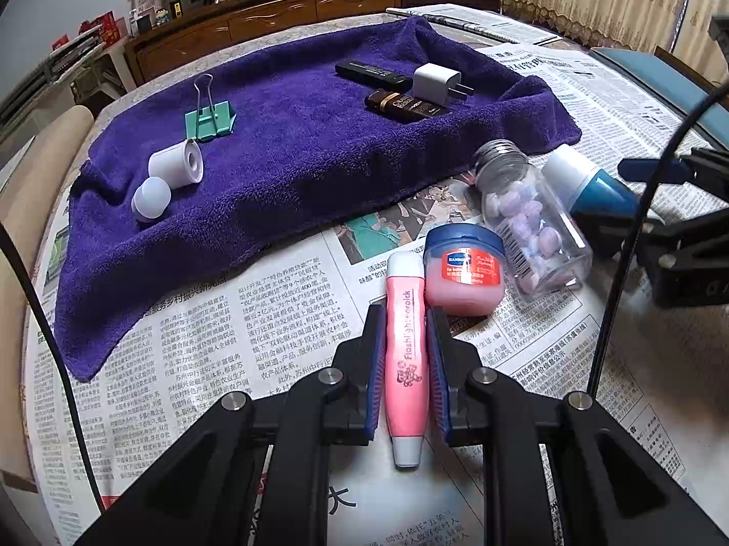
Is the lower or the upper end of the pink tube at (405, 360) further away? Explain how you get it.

Ends: upper (404, 251); lower (407, 467)
Axis, lower to upper (right, down, forward): x=0.05, y=-0.90, z=0.44
Result: upper

